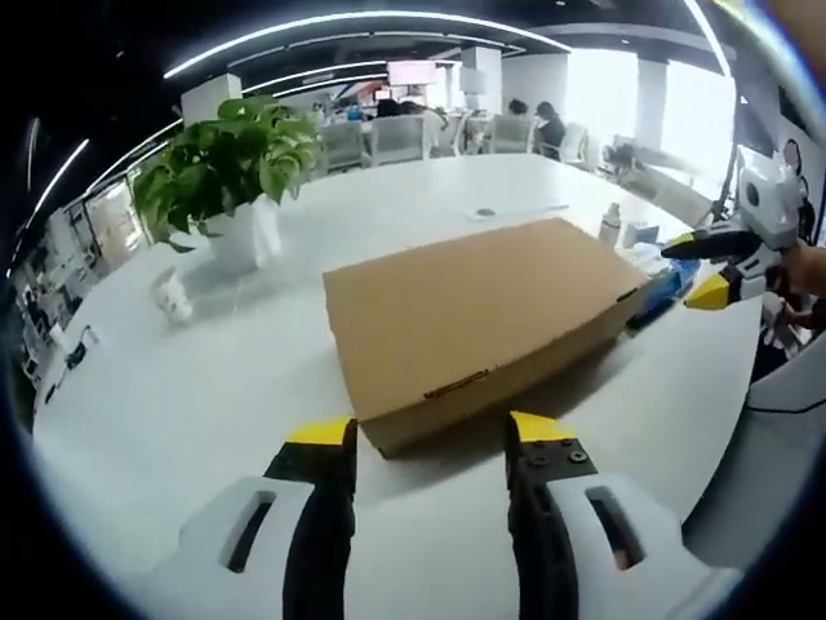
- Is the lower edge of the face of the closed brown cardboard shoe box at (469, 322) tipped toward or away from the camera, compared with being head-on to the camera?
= Toward.
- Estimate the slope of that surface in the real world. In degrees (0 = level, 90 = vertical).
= 1 deg.
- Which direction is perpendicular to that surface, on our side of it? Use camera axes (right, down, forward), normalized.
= (-0.08, -0.72, -0.69)
